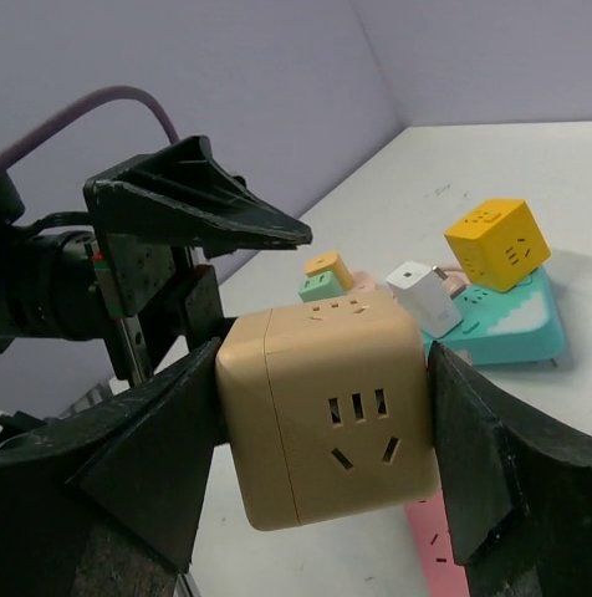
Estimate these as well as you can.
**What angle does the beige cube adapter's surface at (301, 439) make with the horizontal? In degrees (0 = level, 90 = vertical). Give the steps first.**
Normal (right, down, forward): [-0.03, 0.15, -0.99]
Up: [-0.50, -0.71, -0.49]
Result: 67°

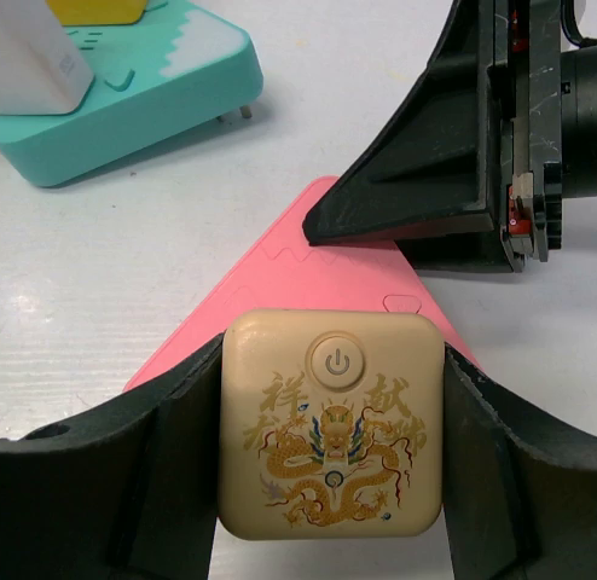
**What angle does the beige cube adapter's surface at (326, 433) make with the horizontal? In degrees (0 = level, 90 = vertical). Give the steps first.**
Normal (right, down, forward): [-0.08, -0.17, -0.98]
Up: [0.02, -0.46, -0.89]
Result: 19°

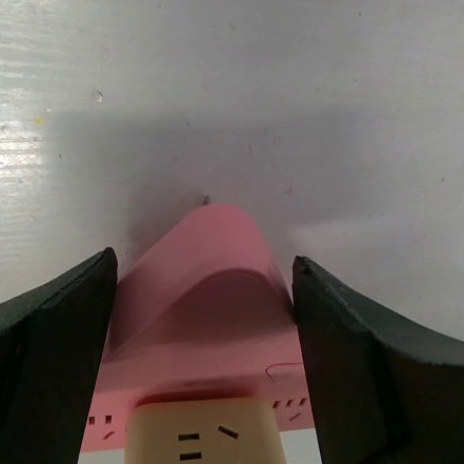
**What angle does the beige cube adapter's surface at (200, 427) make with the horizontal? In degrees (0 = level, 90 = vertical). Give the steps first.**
Normal (right, down, forward): [0.12, -0.77, -0.62]
Up: [0.22, 0.50, -0.83]
Result: 81°

